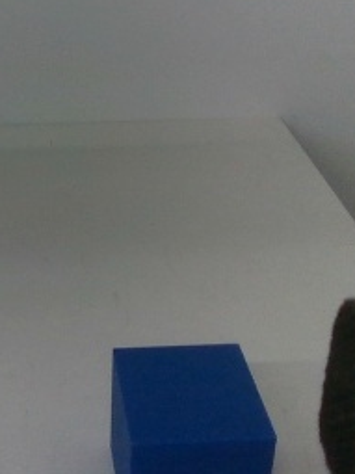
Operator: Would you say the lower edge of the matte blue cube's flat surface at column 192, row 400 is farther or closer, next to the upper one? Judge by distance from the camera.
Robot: Closer
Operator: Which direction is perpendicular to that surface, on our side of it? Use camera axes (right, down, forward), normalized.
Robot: (0.07, -0.86, -0.51)
